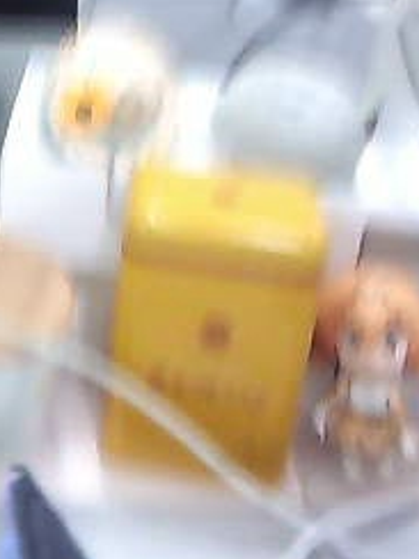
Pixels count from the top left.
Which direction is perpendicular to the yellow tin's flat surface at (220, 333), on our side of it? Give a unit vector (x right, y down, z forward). (0.02, 0.48, -0.88)
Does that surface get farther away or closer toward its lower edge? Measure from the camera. farther away
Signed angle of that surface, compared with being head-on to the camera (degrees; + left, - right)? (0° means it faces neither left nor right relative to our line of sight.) -1
